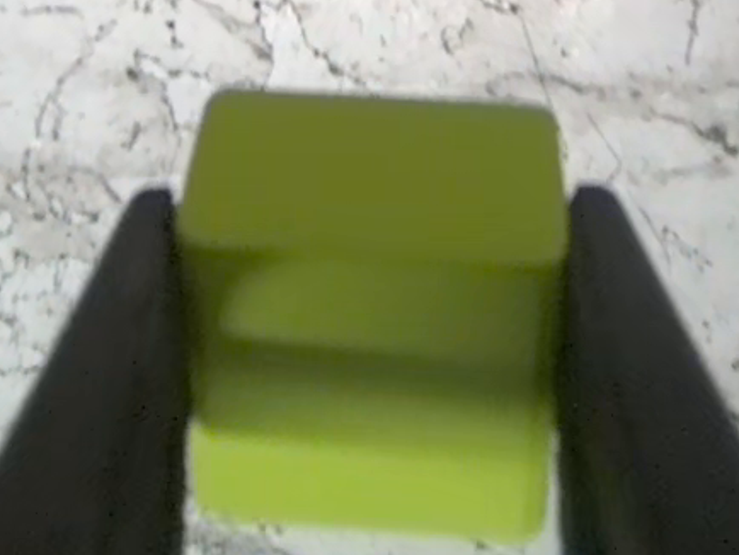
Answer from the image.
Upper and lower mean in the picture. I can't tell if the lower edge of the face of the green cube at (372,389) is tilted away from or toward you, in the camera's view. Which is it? Away from me
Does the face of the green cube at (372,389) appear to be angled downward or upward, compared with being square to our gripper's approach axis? Upward
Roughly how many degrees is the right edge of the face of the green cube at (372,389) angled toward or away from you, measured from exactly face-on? 7 degrees toward me
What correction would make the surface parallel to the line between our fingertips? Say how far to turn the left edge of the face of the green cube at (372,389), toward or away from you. Turn it 5 degrees toward me
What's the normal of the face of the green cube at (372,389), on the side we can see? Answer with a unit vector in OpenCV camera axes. [-0.09, 0.69, -0.71]
